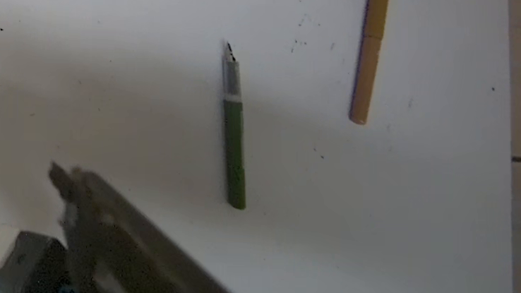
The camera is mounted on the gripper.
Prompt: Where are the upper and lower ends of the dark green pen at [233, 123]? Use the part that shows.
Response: [230, 43] and [237, 208]

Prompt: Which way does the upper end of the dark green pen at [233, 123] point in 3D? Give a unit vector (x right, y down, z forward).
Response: (0.07, -0.99, -0.09)

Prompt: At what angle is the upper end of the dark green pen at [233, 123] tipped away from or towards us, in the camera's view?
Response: 4° towards

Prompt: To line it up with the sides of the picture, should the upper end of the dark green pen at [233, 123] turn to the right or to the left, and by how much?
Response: turn it 2° right

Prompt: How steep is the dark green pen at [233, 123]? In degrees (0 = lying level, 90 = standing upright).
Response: 1°

